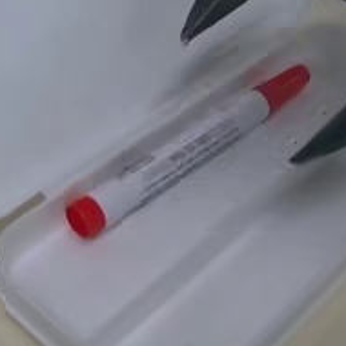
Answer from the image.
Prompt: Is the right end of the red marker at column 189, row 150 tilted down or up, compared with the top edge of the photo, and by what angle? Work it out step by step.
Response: Ends: right column 307, row 70; left column 72, row 229
Result: Up by 34°.

